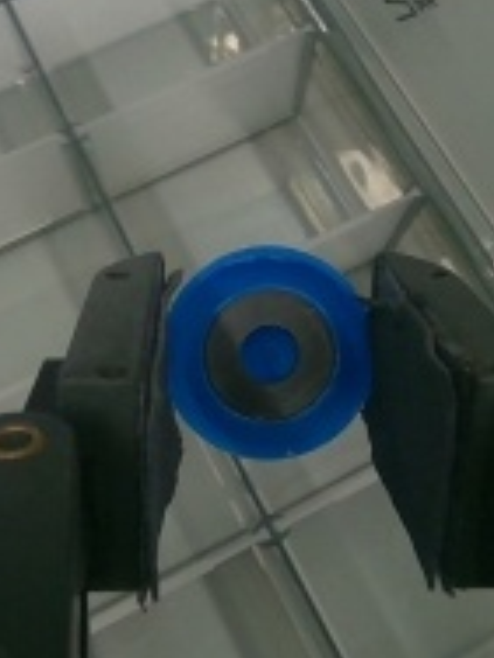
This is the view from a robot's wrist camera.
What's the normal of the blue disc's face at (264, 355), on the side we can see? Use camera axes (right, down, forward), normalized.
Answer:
[0.03, 0.12, -0.99]
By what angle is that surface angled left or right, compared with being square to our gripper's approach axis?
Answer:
2 deg left.
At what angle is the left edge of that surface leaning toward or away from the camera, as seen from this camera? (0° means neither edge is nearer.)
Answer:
3 deg toward.
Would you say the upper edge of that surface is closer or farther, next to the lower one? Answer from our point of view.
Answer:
Closer.
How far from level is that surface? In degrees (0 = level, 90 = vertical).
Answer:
21 deg.
